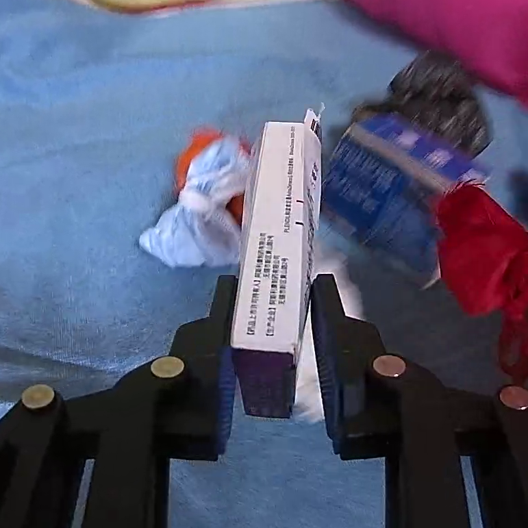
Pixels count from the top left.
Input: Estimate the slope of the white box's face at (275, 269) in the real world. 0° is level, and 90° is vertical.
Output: 5°.
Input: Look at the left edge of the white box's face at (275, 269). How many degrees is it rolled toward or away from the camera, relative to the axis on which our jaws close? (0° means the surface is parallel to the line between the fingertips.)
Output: 2° away from the camera.
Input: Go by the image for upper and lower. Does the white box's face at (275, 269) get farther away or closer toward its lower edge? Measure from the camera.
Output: Closer.
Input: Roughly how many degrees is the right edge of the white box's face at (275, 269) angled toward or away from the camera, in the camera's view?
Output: 1° toward the camera.
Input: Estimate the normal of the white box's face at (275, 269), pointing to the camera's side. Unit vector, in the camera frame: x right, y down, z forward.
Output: [-0.03, -0.62, -0.79]
